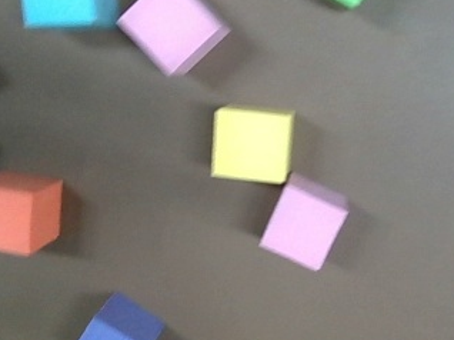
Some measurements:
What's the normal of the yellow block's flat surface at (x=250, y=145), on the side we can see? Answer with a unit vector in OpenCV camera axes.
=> x=-0.18, y=0.17, z=-0.97
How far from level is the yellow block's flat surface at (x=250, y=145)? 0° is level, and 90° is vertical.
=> 1°.
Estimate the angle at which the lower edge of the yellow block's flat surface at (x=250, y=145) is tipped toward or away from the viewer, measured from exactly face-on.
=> 7° away.
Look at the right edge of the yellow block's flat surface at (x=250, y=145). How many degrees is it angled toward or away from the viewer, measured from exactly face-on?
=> 8° toward.
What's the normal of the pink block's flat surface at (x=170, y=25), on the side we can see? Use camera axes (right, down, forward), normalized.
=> x=-0.17, y=0.18, z=-0.97
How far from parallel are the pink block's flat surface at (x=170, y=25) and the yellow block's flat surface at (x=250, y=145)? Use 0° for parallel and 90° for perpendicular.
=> 1°.
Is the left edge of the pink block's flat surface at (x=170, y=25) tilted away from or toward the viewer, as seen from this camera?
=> Away.
